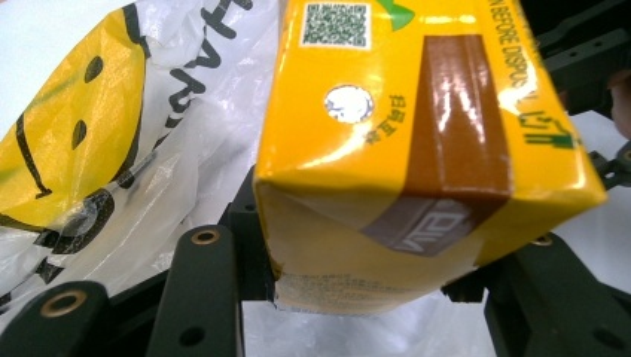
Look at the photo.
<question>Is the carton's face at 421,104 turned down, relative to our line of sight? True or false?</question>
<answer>false</answer>
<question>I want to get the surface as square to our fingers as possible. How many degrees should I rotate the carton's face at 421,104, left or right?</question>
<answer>turn it left by 2 degrees</answer>
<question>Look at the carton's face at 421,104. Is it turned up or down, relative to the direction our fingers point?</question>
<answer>up</answer>
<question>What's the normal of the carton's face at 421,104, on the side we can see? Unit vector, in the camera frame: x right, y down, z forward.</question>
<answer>x=0.03, y=-0.41, z=-0.91</answer>
